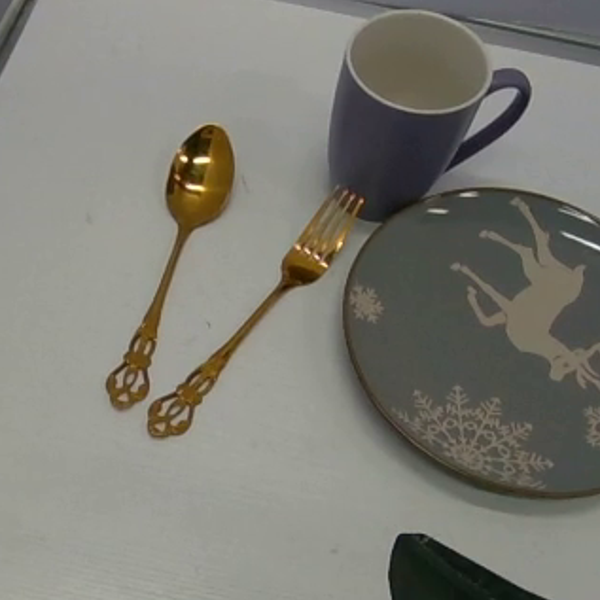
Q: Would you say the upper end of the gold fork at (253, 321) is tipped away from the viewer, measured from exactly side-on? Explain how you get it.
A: Ends: upper (360, 197); lower (153, 437)
Axis, lower to upper (right, down, forward): (0.55, -0.65, 0.52)
Result: Yes
